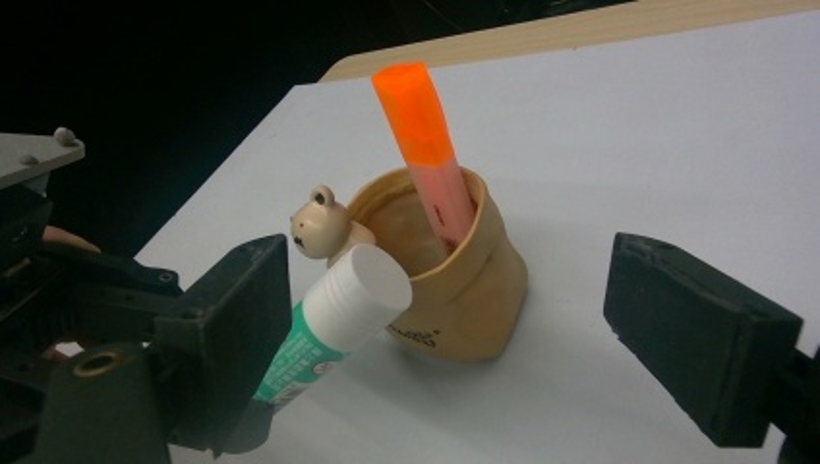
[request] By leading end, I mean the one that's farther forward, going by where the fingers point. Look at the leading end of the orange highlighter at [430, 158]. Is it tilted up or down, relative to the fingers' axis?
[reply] Down.
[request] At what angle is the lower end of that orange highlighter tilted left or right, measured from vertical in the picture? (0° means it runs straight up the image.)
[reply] Right by 19 deg.
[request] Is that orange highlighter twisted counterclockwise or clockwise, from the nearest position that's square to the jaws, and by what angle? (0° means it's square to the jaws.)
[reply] Counterclockwise by 20 deg.
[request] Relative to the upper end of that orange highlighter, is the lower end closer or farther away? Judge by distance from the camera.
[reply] Farther away.
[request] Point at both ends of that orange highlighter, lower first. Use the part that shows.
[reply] [461, 248] and [398, 63]
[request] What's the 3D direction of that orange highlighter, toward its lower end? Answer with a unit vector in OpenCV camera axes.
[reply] [0.32, 0.77, 0.56]
